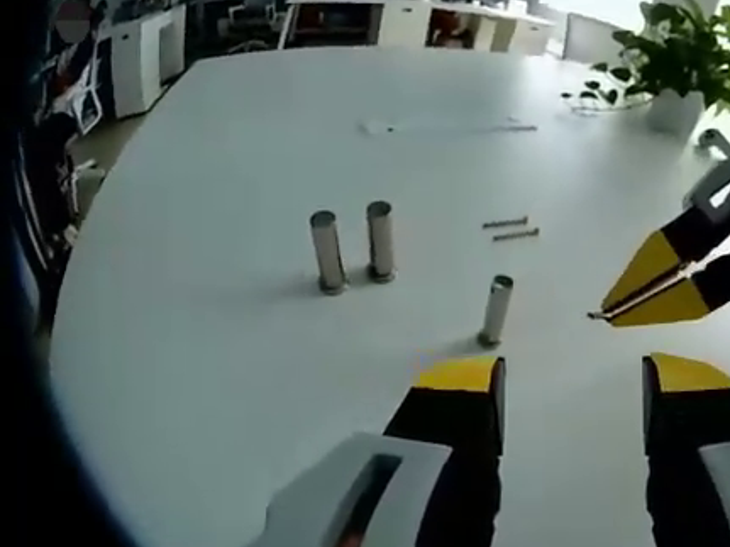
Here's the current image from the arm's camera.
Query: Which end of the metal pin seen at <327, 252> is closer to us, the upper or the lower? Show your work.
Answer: Ends: lower <335, 293>; upper <321, 211>
Axis, upper to lower (right, down, forward): x=0.07, y=0.71, z=0.70
Result: Upper
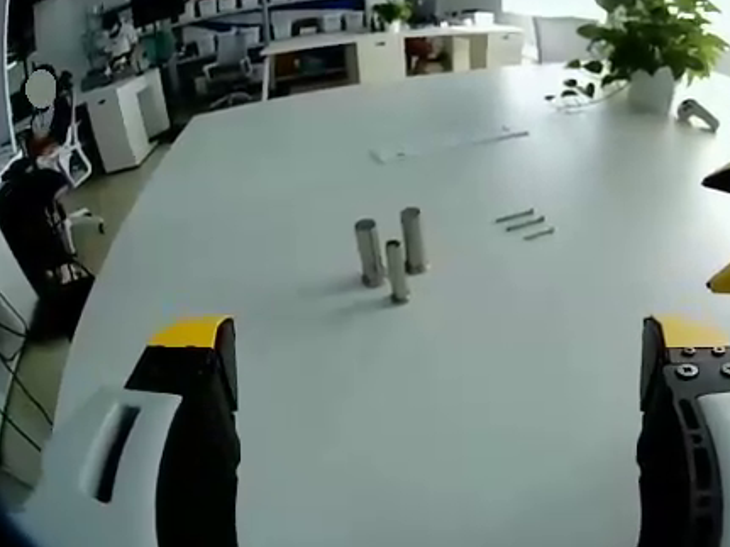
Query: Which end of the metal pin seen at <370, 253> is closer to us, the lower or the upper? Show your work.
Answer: Ends: lower <375, 287>; upper <364, 219>
Axis, upper to lower (right, down, forward): x=0.13, y=0.75, z=0.64
Result: Upper
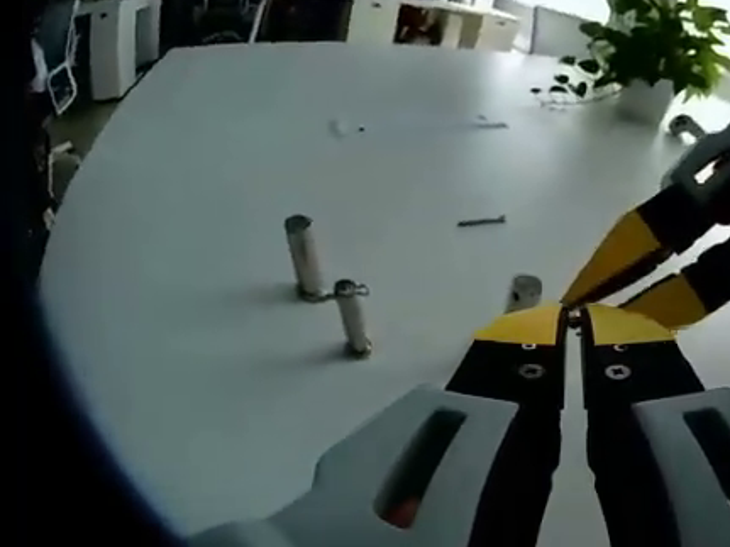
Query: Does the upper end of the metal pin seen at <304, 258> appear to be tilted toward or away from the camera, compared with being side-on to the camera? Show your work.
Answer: Ends: upper <296, 215>; lower <313, 301>
Axis, lower to upper (right, down, forward): x=-0.04, y=-0.72, z=-0.69
Result: Toward
